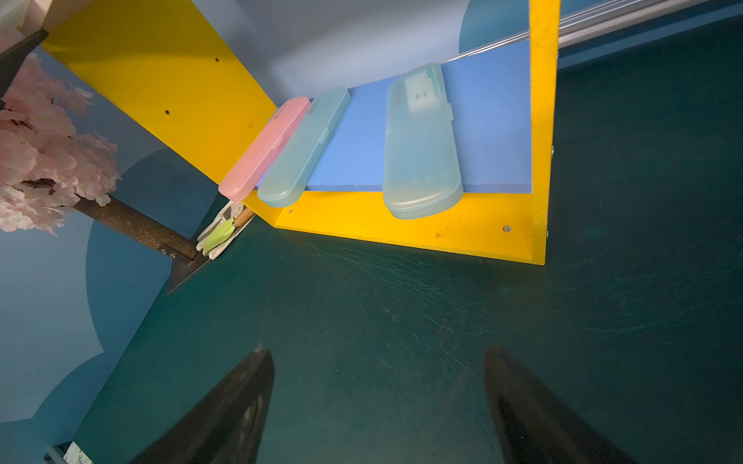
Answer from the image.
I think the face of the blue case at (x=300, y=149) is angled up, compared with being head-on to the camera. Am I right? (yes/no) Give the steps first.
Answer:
Normal (right, down, forward): x=-0.43, y=-0.51, z=-0.74
Result: Yes.
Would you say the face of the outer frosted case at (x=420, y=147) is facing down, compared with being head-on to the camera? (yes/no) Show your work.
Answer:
Normal (right, down, forward): x=-0.45, y=-0.51, z=-0.74
Result: No.
